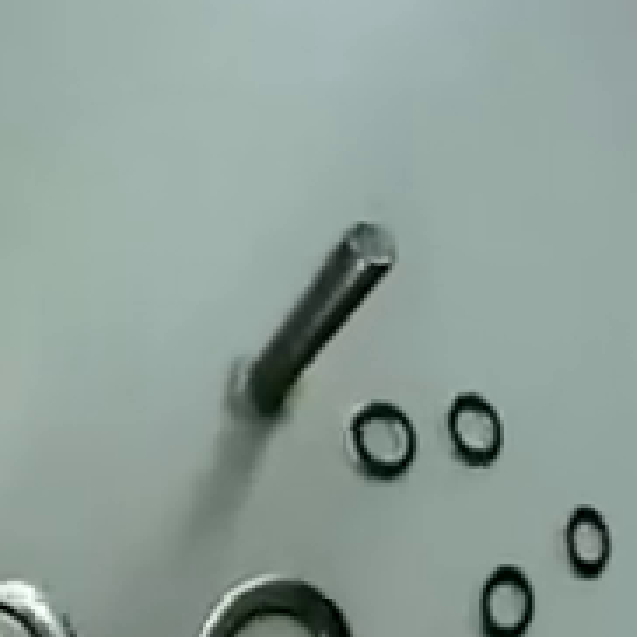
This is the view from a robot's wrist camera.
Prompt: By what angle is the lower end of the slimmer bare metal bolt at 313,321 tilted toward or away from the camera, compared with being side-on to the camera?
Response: away from the camera by 54 deg

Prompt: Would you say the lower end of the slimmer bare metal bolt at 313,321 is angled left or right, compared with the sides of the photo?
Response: left

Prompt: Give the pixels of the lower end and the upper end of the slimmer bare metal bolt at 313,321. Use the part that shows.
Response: 241,412 and 382,228

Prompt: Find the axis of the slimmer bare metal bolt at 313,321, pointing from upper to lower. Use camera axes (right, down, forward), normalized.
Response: [-0.39, 0.48, 0.79]

